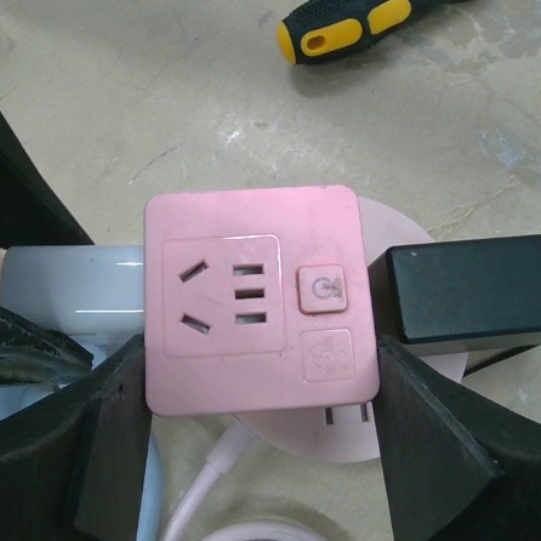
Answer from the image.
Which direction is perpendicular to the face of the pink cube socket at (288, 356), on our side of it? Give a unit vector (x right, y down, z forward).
[0.02, -0.26, -0.96]
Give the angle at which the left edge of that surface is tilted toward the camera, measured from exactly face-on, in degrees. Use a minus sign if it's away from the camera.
3
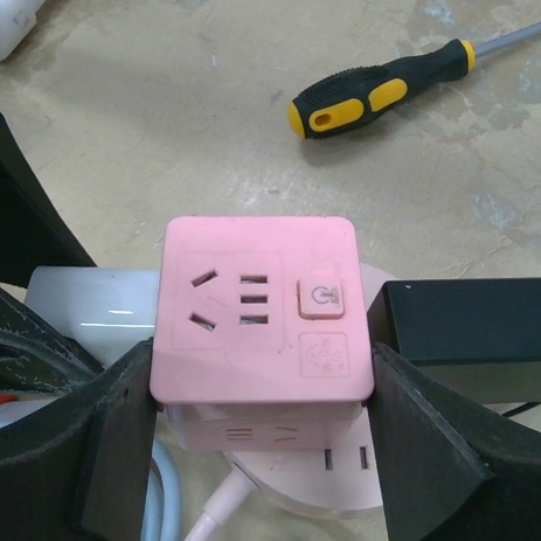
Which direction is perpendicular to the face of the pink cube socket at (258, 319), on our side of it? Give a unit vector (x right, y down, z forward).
[0.01, -0.48, -0.88]
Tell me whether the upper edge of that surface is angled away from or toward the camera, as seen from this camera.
Away from the camera
